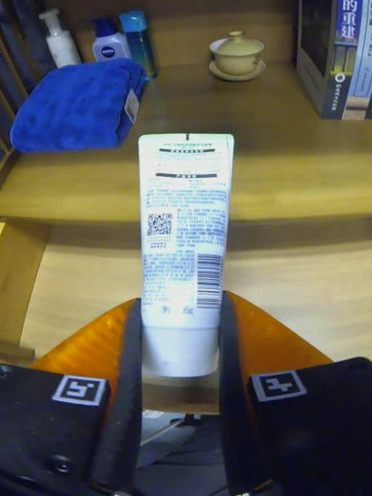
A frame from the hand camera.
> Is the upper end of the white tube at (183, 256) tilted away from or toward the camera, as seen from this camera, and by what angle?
Toward by 8 deg.
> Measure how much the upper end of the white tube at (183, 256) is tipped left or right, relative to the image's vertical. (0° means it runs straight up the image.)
Right by 1 deg.
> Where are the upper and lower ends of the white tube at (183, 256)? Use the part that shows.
(185, 132) and (179, 378)
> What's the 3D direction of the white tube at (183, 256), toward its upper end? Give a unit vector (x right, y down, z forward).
[0.02, -1.00, -0.07]
